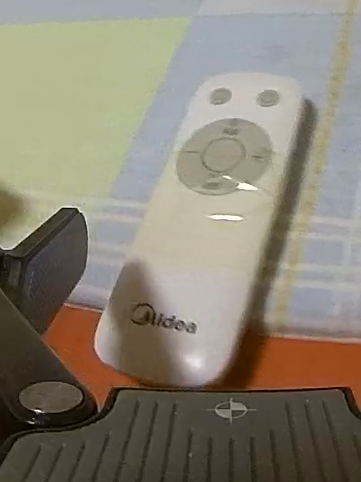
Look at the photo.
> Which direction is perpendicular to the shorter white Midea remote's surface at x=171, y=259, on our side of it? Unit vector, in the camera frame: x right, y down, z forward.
x=-0.27, y=-0.47, z=-0.84
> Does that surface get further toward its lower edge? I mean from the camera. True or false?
false
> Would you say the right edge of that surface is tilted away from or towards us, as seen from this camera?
towards us
